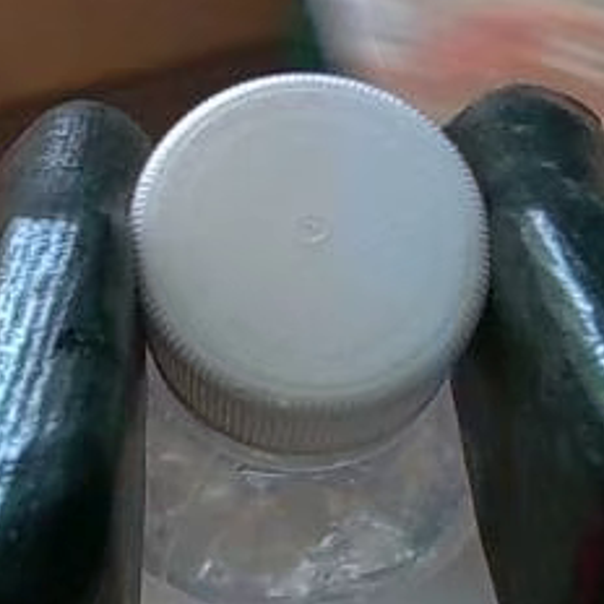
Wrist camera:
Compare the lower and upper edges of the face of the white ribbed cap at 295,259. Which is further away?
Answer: upper
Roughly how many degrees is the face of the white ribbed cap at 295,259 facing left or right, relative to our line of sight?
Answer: 3 deg right
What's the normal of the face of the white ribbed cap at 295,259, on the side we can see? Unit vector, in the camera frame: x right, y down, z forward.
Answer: [0.05, -0.35, -0.94]
